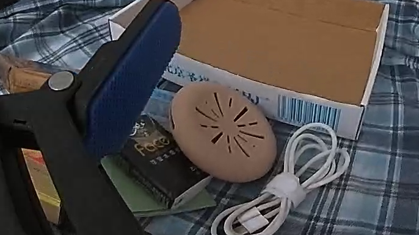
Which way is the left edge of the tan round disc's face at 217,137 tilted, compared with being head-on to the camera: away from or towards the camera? towards the camera
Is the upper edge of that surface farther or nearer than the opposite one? farther
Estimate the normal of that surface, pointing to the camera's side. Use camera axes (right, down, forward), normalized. (0.46, -0.52, -0.72)
